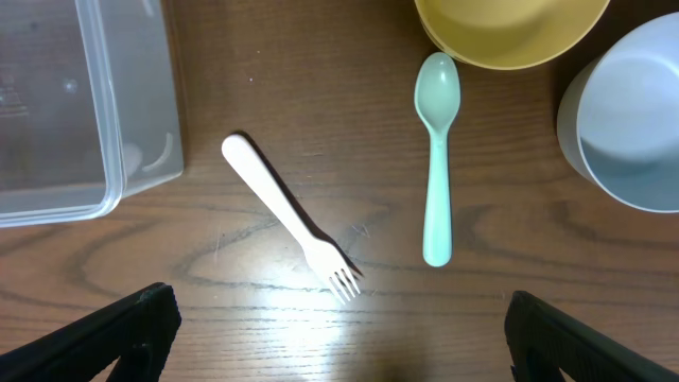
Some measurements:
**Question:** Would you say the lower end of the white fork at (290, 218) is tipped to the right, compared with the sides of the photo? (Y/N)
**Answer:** Y

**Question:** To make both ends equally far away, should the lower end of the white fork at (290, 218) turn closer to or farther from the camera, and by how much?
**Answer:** Turn it 6 degrees closer to the camera

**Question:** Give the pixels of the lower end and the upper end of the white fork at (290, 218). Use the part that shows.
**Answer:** (354, 297) and (225, 138)

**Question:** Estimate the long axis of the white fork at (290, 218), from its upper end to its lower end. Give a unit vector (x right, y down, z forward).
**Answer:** x=0.61, y=0.78, z=0.12

